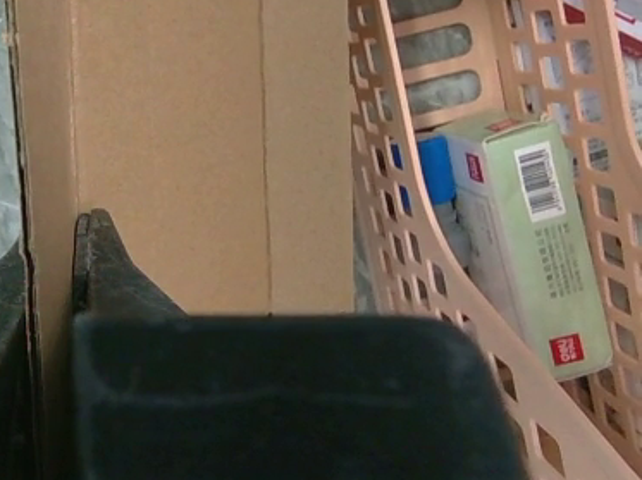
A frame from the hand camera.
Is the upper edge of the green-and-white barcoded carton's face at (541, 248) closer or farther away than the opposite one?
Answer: Closer.
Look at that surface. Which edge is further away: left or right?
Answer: Right.
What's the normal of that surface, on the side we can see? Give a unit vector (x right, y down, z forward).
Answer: (0.20, 0.24, -0.95)
